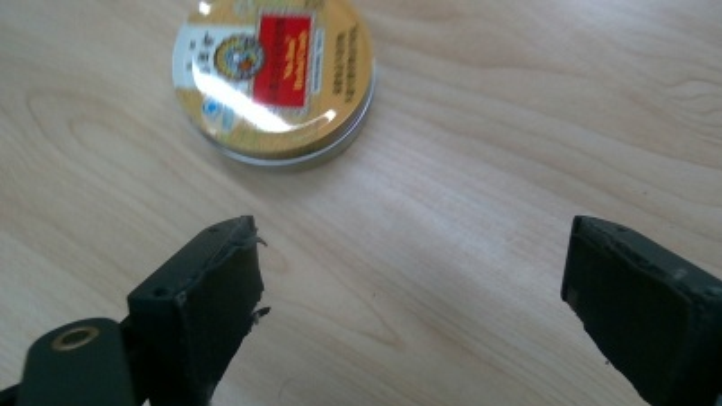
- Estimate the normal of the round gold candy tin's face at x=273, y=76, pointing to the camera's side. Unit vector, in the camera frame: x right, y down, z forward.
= (-0.01, -0.23, -0.97)
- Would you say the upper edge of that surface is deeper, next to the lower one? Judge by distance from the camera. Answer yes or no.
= Yes
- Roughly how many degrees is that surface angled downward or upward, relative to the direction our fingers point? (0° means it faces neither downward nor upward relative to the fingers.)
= Up by 29 deg
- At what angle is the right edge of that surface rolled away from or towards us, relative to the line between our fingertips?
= Away by 2 deg
